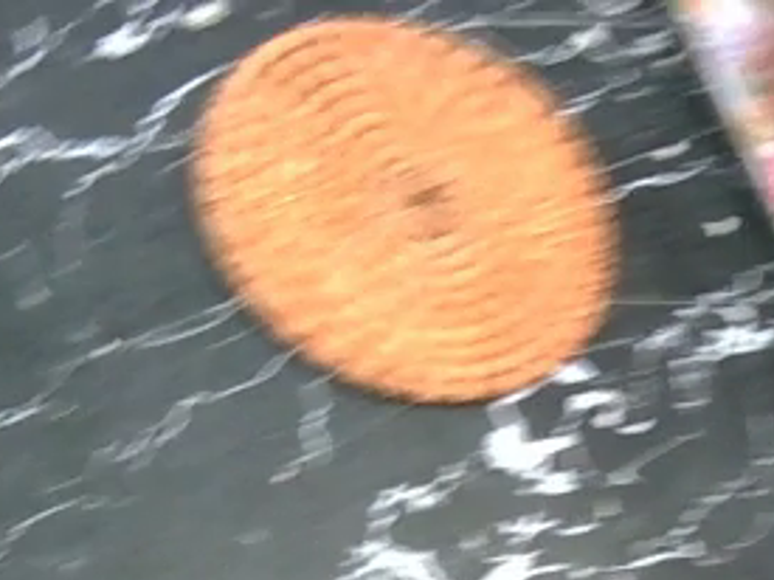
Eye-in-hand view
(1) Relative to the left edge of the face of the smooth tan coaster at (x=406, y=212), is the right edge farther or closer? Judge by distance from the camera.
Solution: farther
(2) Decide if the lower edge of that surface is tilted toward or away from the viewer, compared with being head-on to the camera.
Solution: toward the viewer
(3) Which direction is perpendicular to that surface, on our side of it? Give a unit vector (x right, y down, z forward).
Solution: [0.19, -0.42, -0.88]
